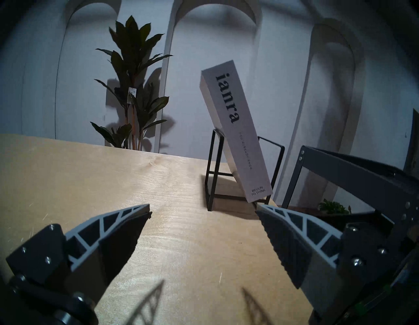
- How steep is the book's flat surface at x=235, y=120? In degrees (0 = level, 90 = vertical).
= 90°.
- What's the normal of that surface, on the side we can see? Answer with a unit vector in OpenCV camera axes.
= [0.05, 0.30, -0.95]
